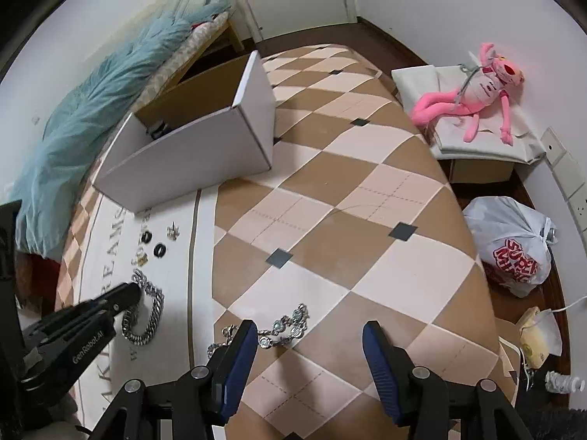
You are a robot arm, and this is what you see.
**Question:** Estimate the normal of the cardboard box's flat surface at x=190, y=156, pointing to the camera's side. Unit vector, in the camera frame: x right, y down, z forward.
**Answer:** (0.04, 0.87, -0.49)

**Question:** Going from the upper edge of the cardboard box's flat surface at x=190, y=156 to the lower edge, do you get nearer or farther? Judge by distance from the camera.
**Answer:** Farther.

